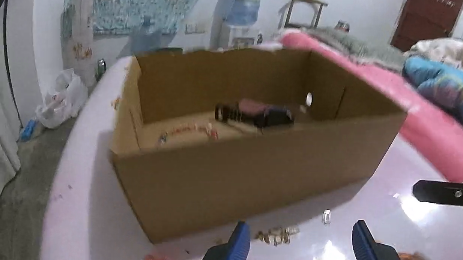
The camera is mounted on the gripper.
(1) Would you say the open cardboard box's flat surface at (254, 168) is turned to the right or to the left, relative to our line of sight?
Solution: Right
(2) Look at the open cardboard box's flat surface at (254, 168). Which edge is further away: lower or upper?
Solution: Lower
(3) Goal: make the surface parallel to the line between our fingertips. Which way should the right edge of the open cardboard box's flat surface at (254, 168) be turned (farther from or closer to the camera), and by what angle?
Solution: Turn it closer to the camera by 29 deg
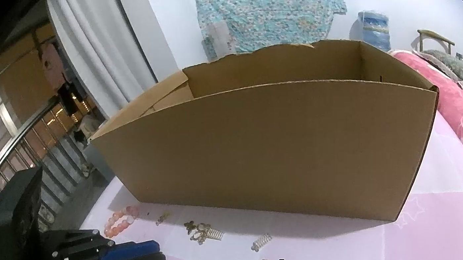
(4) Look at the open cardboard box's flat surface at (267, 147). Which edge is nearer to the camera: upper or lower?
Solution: Upper
